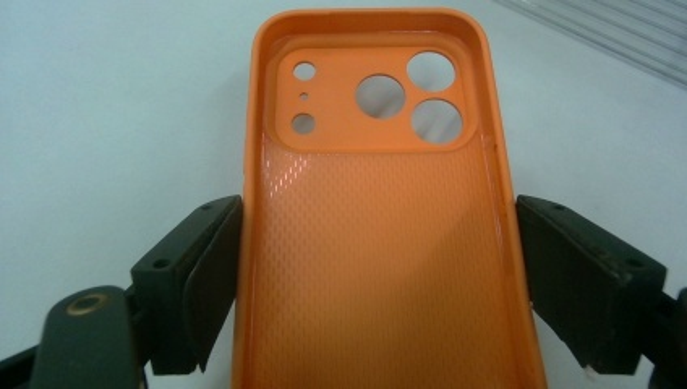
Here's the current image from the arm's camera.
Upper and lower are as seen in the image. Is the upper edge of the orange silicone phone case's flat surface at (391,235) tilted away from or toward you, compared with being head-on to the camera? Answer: away from me
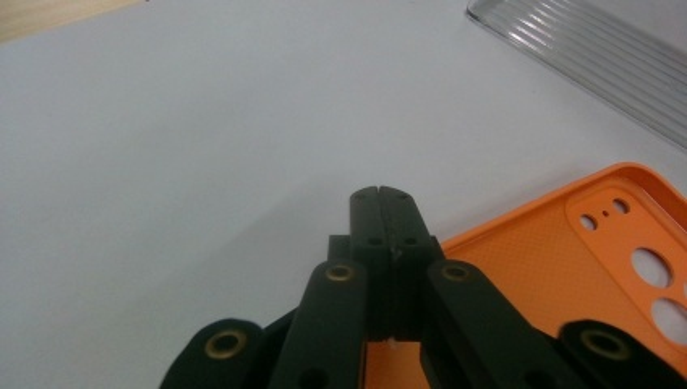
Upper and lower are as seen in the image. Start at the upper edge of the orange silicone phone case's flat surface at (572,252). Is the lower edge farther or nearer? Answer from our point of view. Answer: nearer
